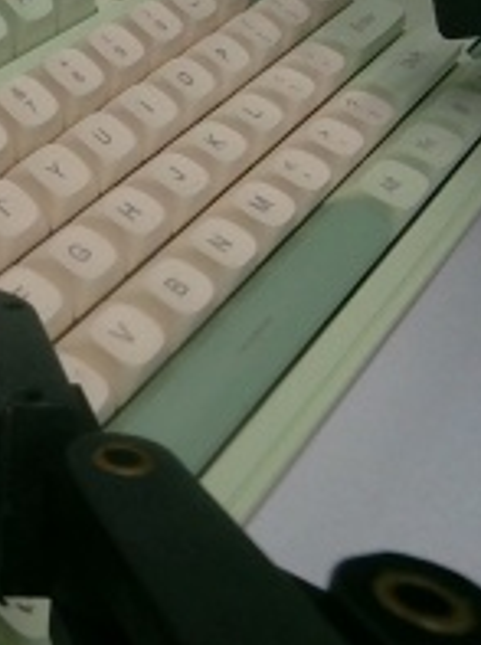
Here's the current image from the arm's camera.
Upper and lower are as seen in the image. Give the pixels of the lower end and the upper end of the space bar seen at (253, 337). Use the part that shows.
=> (142, 459) and (378, 200)
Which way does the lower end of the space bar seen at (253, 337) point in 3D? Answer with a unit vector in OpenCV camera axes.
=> [-0.46, 0.54, -0.70]
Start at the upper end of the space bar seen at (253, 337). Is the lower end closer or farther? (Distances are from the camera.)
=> closer
